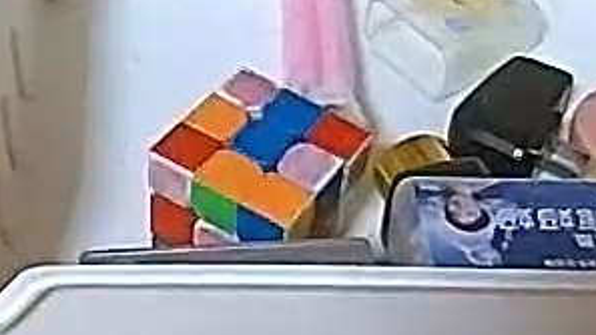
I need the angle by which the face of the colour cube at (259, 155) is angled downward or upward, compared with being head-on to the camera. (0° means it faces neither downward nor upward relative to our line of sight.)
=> upward by 45°
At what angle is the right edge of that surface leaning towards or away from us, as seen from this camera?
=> away from us by 5°
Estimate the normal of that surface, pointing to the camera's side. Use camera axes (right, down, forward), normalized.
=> (0.08, -0.70, -0.71)
